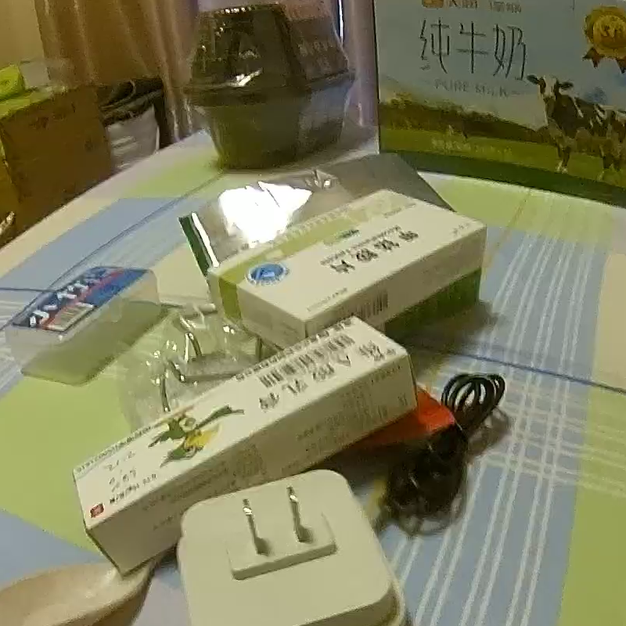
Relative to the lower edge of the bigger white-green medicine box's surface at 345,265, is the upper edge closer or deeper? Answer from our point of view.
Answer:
Deeper
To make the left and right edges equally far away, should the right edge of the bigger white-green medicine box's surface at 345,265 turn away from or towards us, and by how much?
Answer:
Turn it away from us by 7 degrees
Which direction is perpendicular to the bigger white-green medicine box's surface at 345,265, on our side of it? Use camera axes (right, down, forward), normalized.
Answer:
x=-0.10, y=-0.82, z=-0.57
